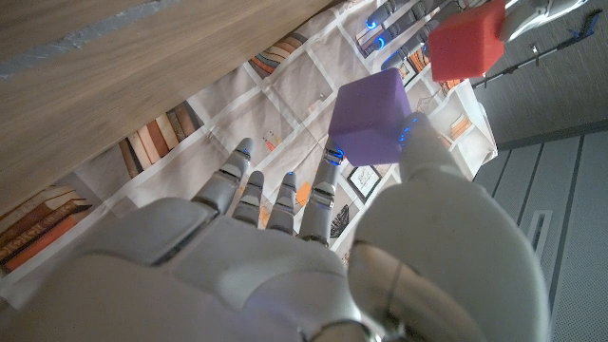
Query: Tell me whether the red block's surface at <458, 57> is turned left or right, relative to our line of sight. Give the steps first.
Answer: Normal (right, down, forward): [-0.71, 0.56, -0.42]
Result: Left.
